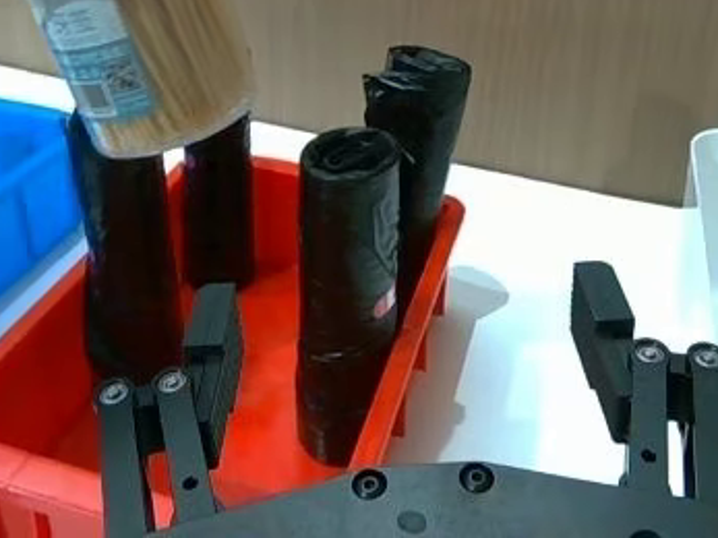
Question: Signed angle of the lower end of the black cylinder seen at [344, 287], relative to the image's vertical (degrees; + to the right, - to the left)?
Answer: -2

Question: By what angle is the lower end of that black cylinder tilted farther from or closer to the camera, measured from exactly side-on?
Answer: 41 degrees farther.

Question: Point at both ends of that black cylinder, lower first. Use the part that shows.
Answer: [339, 464] and [348, 128]

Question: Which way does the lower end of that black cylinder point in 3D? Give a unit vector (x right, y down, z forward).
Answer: [-0.03, 0.79, 0.61]

